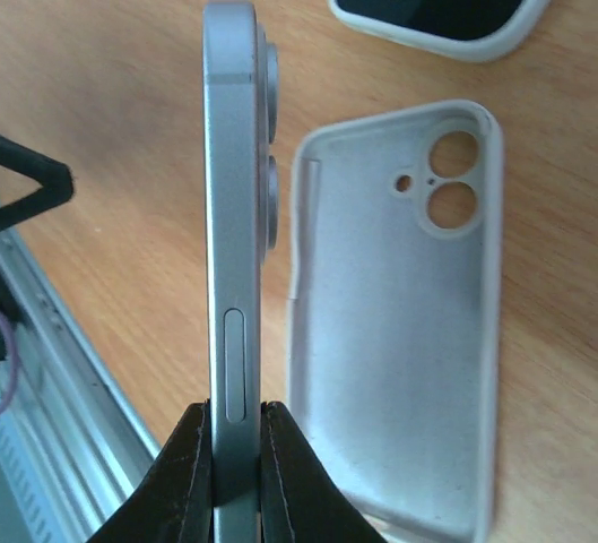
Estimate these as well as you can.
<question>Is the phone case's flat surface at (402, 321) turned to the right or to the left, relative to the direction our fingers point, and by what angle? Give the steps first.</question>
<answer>Normal (right, down, forward): x=-0.48, y=0.00, z=-0.88
Fingers: x=-0.12, y=-0.44, z=0.89
Result: 39 degrees to the left</answer>
